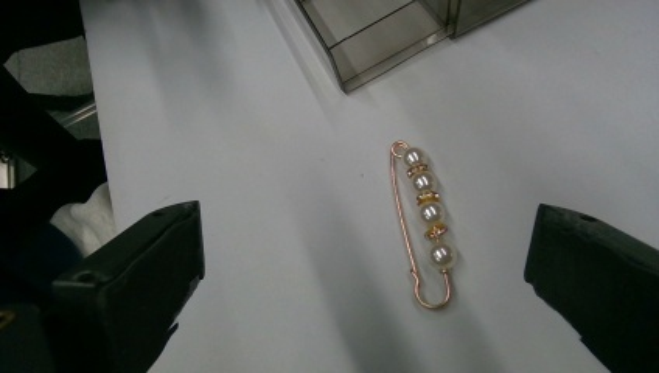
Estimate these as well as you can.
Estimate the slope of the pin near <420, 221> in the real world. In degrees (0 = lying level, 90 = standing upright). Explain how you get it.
Ends: lower <440, 308>; upper <401, 140>
Axis, upper to lower (right, down, forward): x=0.12, y=0.91, z=-0.39
Up: x=-0.22, y=-0.36, z=-0.91
Result: 0°.
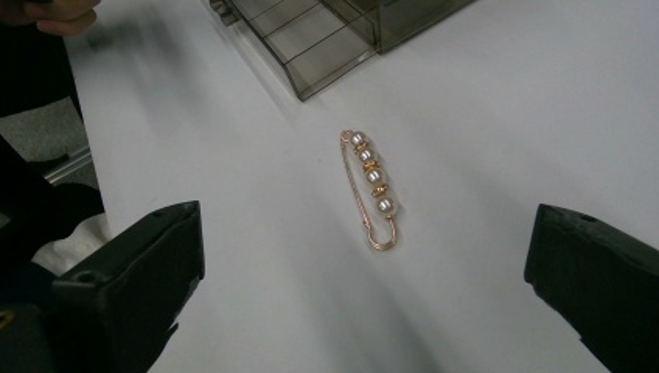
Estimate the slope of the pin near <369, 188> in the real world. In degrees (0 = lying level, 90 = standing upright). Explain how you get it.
Ends: upper <349, 129>; lower <390, 248>
Axis, lower to upper (right, down, forward): x=-0.24, y=-0.85, z=0.47
Up: x=-0.21, y=-0.46, z=-0.86
Result: 2°.
